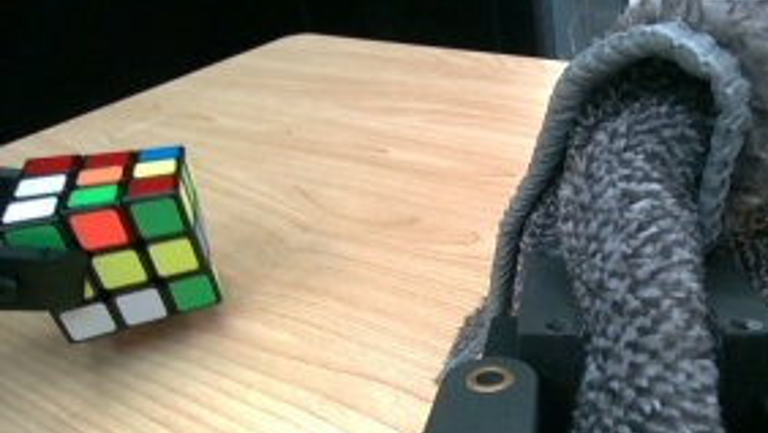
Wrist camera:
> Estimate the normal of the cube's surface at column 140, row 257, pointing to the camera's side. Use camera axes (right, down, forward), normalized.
[0.20, 0.42, -0.89]
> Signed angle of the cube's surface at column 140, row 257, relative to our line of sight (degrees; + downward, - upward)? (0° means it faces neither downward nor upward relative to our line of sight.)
28
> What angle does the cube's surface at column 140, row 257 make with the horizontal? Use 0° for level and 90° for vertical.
87 degrees
